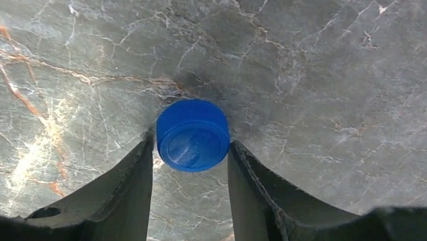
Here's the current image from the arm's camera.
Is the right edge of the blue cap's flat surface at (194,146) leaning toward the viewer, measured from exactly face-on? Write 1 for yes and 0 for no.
0
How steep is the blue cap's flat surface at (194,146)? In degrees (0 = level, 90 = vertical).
6 deg
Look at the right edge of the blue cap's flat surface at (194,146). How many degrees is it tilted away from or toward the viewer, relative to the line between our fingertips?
7 deg away from the viewer
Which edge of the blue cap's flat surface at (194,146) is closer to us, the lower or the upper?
the upper edge
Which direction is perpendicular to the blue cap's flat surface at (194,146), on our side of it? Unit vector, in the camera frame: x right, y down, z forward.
[0.16, 0.56, -0.81]
